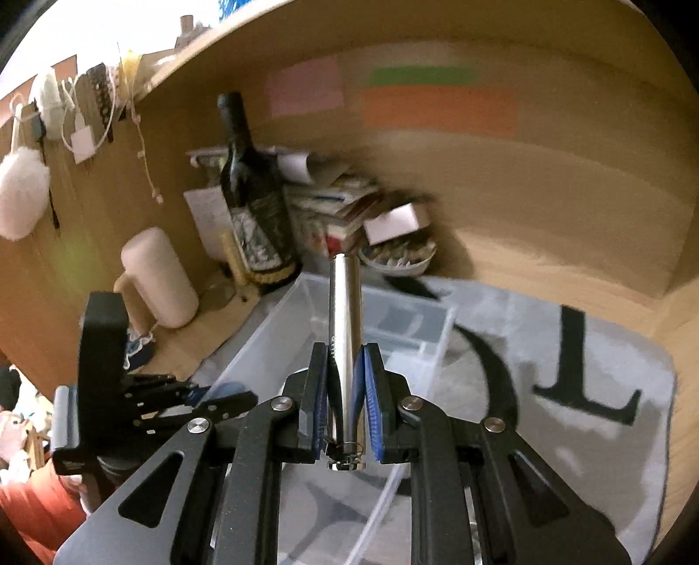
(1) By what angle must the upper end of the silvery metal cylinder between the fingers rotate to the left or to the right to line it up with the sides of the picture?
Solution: 0°
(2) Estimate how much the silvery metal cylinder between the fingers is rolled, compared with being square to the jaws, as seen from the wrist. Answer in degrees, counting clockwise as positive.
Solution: 0
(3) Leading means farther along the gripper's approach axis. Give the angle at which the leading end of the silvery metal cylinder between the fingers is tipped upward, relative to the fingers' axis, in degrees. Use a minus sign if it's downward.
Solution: 46
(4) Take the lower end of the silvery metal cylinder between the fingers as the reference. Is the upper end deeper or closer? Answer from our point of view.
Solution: Deeper
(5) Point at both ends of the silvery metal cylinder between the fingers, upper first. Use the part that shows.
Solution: (x=346, y=254) and (x=346, y=470)
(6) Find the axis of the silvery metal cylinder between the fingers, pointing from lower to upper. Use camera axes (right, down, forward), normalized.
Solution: (-0.01, -0.87, 0.50)
